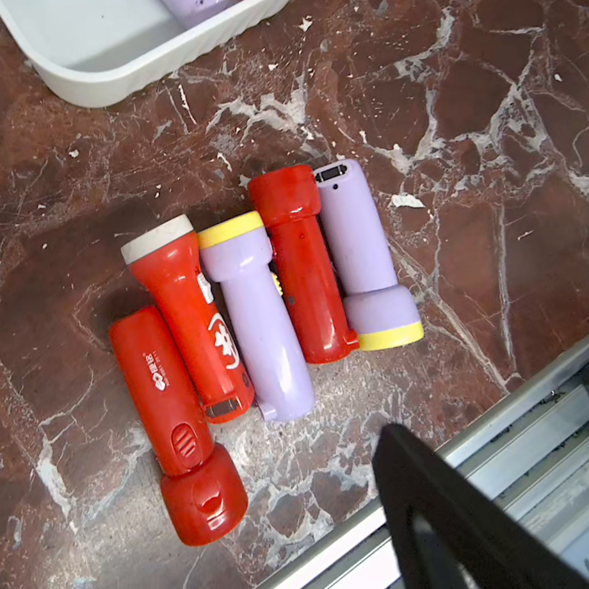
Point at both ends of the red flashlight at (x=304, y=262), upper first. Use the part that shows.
(x=280, y=169) and (x=330, y=362)

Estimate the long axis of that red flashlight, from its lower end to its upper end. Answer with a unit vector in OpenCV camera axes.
x=-0.23, y=-0.96, z=-0.14

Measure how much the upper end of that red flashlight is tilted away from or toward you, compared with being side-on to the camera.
Toward by 5°.

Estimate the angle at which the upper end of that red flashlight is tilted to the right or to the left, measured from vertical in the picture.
Left by 14°.

